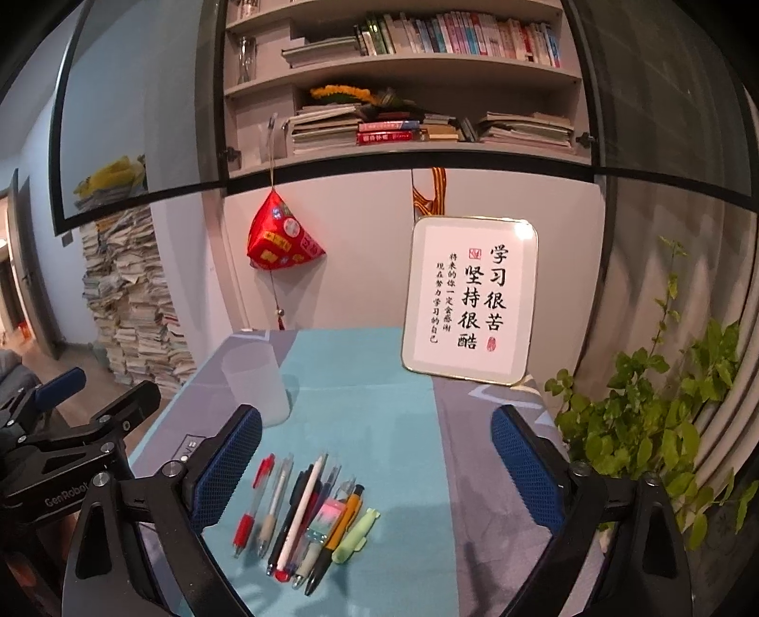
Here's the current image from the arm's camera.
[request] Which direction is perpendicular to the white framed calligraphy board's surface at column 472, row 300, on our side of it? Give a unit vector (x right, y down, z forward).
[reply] (-0.37, -0.02, -0.93)
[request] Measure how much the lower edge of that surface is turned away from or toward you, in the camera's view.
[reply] 3° toward
